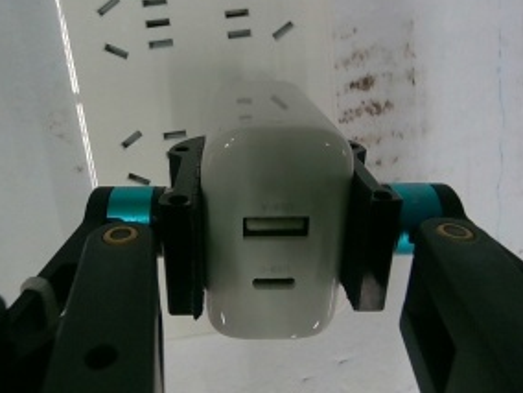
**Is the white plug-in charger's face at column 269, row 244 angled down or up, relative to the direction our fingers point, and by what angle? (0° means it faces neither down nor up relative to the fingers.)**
down by 1 degree

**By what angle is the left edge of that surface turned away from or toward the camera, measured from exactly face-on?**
toward by 8 degrees

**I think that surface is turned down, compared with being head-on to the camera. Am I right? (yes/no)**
yes

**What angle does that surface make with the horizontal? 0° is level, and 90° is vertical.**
8 degrees

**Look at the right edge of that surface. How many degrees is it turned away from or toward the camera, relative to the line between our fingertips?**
away by 1 degree

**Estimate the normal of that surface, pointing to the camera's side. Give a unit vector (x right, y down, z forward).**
(0.10, 0.39, -0.92)

